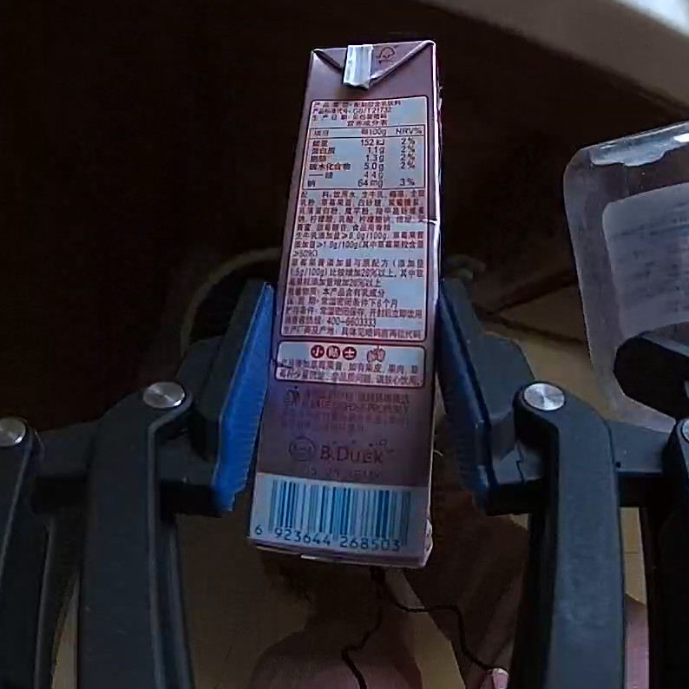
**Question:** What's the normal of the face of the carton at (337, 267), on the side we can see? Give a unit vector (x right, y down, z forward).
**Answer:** (-0.14, -0.19, -0.97)

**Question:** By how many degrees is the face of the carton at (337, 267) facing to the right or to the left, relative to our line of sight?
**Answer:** 9° to the left

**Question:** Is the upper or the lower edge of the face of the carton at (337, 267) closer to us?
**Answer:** The lower edge

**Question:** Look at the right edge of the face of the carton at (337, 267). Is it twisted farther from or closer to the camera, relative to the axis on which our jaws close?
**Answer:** Closer to the camera

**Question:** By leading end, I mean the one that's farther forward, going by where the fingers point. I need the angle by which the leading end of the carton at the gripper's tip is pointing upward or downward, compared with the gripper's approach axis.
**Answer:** 45° upward

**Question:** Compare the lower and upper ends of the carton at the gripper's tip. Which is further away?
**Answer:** The upper end

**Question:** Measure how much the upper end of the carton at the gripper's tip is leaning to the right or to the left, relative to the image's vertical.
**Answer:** 5° to the right

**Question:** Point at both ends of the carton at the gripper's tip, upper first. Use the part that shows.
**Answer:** (379, 37) and (331, 562)

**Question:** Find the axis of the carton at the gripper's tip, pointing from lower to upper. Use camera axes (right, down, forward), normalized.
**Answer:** (0.09, -0.98, 0.18)

